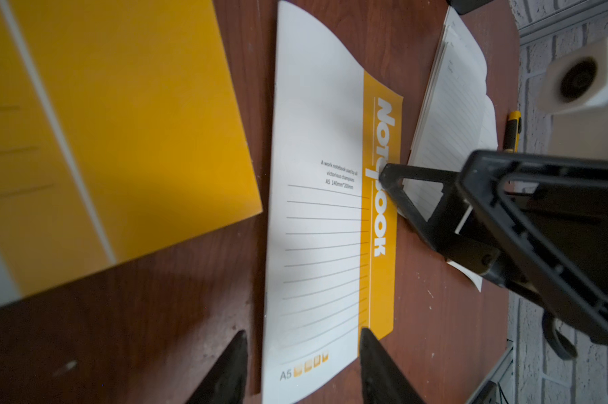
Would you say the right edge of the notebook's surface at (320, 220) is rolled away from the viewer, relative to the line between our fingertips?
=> Yes
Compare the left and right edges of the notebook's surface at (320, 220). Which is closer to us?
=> Left
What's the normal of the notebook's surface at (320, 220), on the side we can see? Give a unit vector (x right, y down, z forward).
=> (0.63, 0.00, -0.78)
